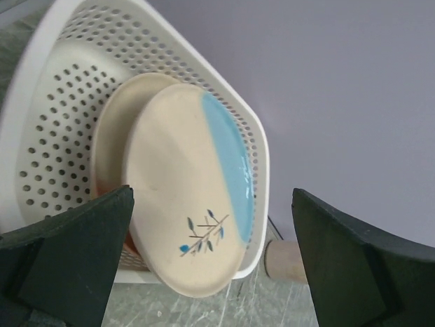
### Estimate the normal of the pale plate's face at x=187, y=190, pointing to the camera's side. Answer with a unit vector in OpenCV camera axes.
(0.82, -0.10, -0.57)

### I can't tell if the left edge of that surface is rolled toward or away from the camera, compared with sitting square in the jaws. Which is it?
Toward.

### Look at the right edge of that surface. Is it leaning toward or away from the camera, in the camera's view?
Away.

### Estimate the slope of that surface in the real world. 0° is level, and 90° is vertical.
2°.

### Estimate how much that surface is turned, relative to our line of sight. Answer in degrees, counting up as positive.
4

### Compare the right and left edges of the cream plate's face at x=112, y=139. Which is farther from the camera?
Right.

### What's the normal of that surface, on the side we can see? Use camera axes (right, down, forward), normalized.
(0.89, -0.07, -0.45)

